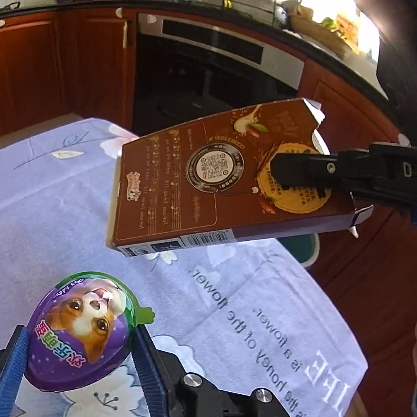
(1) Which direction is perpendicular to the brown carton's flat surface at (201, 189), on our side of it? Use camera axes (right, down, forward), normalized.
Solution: [-0.28, -0.46, -0.84]
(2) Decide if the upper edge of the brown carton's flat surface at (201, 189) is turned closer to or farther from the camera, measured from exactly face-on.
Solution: Farther
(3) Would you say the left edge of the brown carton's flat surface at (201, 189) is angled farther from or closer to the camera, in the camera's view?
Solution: Farther
